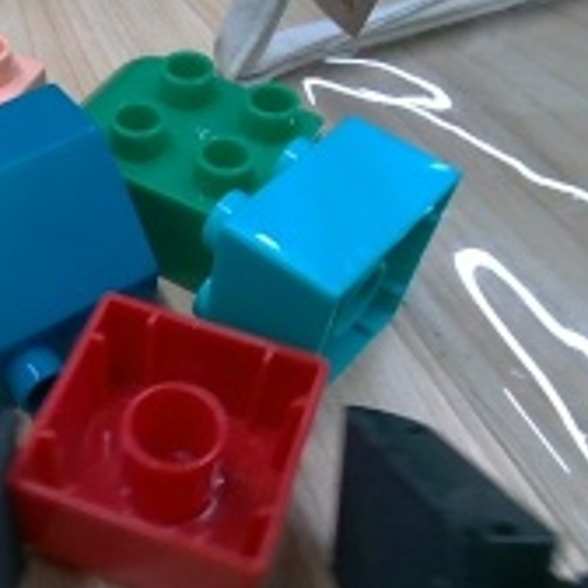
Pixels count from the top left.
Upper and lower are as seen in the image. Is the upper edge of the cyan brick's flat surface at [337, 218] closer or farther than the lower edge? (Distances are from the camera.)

farther

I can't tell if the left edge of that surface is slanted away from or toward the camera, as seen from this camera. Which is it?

toward

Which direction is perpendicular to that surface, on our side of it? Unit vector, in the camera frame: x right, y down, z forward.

x=0.18, y=-0.62, z=-0.76

